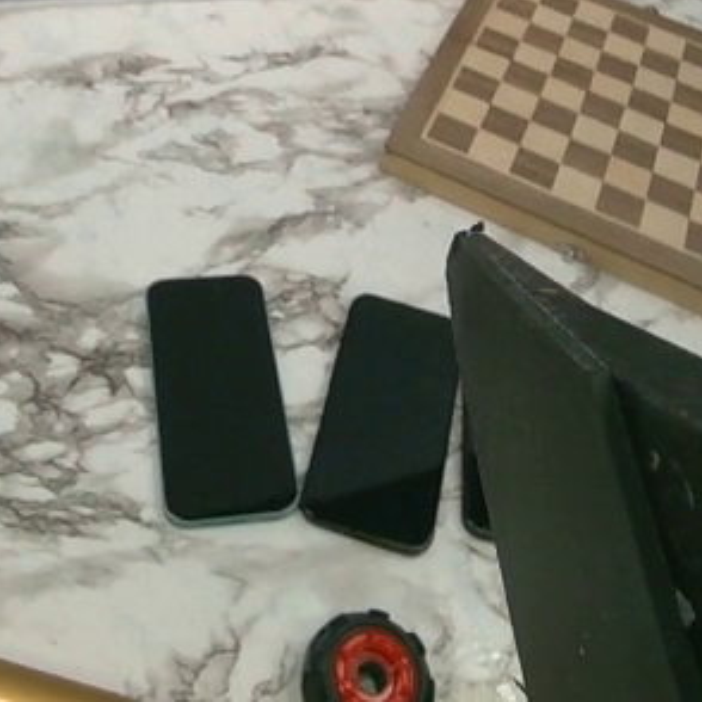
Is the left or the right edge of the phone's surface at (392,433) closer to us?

Left

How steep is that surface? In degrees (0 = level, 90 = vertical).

1 degree

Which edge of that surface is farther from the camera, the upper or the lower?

Upper

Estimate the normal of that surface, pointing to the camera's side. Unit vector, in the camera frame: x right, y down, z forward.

[0.21, -0.51, -0.84]

